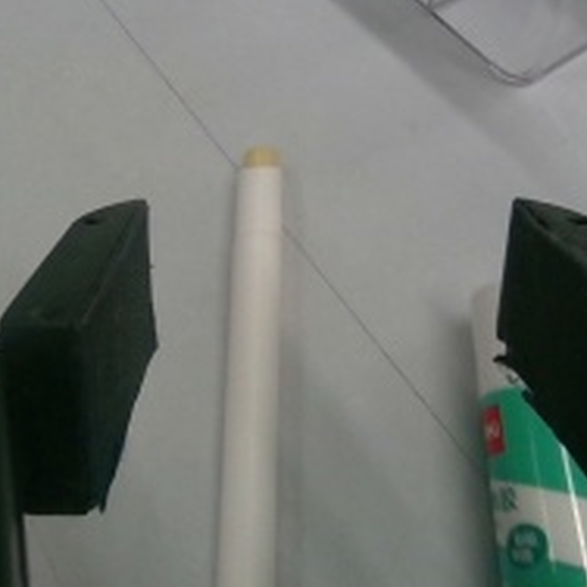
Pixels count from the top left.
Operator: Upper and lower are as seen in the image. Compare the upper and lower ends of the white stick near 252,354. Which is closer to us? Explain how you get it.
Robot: Ends: upper 261,147; lower 243,586
Axis, lower to upper (right, down, forward): x=0.01, y=-0.92, z=0.38
Result: Lower
